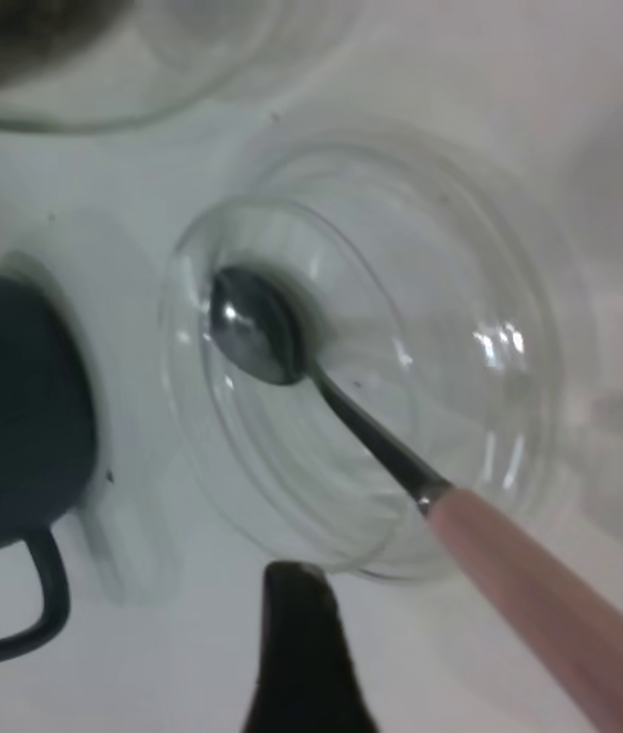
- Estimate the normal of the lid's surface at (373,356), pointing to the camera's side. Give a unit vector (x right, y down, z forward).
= [-0.70, 0.25, -0.67]
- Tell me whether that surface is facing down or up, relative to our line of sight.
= Down
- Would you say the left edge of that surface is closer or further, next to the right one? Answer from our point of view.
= Further
